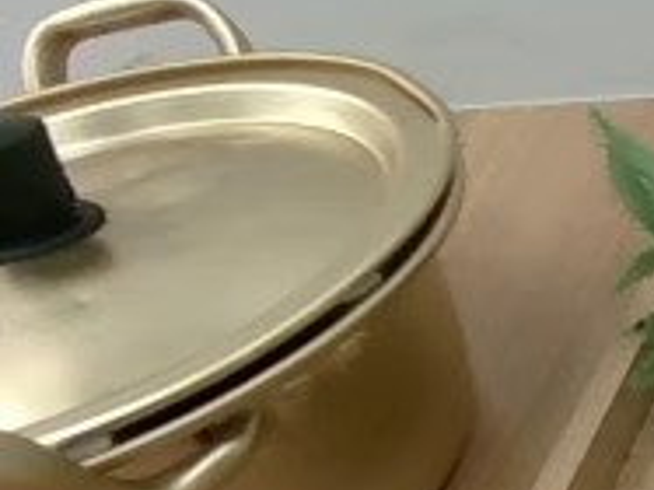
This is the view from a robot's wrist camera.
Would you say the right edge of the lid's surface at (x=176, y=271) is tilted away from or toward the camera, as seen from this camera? Toward.
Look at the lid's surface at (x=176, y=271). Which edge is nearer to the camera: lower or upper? Lower.
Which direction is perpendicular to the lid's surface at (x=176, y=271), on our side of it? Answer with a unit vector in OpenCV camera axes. x=-0.27, y=-0.81, z=-0.53
